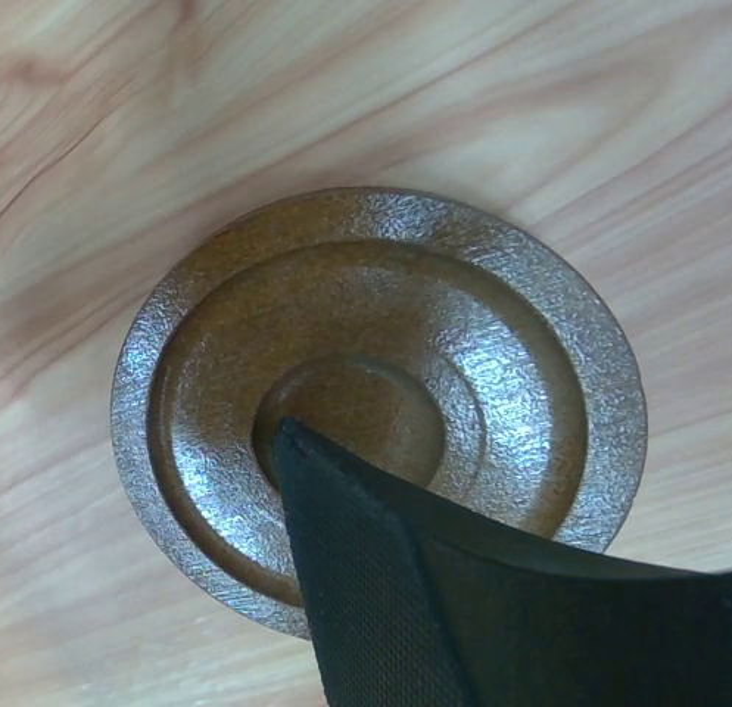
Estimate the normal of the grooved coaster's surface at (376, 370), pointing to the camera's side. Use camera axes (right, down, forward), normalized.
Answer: x=0.05, y=0.28, z=-0.96
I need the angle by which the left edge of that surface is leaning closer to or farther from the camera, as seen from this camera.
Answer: Closer by 4°
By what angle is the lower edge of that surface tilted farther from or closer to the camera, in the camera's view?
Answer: Farther by 18°
